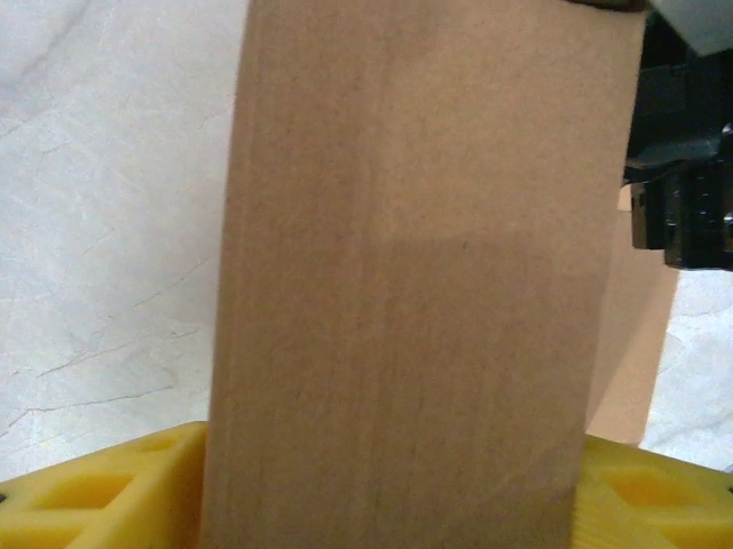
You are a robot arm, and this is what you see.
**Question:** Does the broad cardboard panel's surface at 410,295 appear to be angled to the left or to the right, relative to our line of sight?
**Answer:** Right

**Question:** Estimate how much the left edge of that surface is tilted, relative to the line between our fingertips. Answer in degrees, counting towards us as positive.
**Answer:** 3

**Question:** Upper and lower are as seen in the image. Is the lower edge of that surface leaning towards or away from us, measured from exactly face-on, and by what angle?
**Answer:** 7° away

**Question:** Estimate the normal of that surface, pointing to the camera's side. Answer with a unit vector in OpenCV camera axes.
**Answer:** x=0.07, y=0.07, z=-0.99

